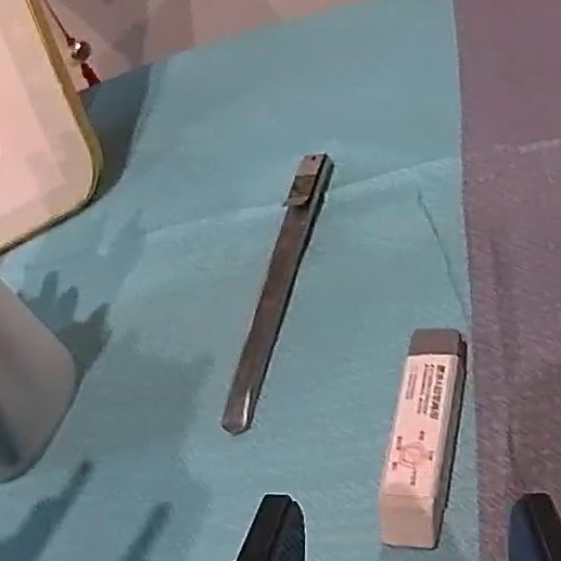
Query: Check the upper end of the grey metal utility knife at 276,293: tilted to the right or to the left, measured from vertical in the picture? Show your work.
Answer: Ends: upper 322,153; lower 233,435
Result: To the right.
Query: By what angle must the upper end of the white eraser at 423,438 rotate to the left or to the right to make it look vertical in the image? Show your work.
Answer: Ends: upper 441,327; lower 404,549
Result: Turn it 10 degrees to the left.
